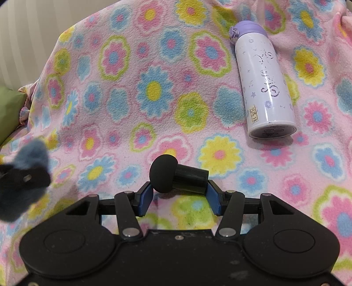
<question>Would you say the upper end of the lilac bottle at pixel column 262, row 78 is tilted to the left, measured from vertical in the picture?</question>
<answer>Yep</answer>
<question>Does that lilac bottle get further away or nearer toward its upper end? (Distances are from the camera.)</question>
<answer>Further away</answer>
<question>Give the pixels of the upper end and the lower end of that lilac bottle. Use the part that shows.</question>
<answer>column 244, row 20 and column 273, row 138</answer>
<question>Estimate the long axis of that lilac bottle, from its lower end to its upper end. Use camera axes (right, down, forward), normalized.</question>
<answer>x=0.05, y=-0.97, z=0.24</answer>
